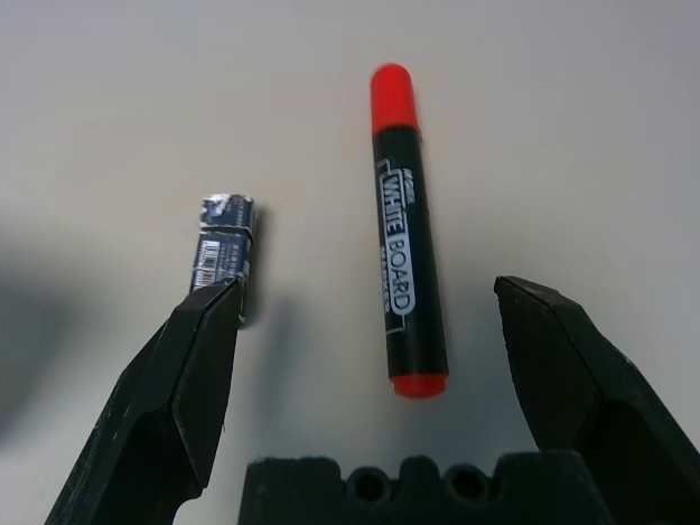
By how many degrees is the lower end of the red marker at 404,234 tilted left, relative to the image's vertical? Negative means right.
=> -5
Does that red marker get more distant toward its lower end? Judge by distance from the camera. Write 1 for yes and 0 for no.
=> 0
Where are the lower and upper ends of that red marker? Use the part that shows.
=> 418,398 and 388,64
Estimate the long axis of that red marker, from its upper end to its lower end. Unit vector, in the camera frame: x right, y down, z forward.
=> [0.05, 0.95, -0.31]
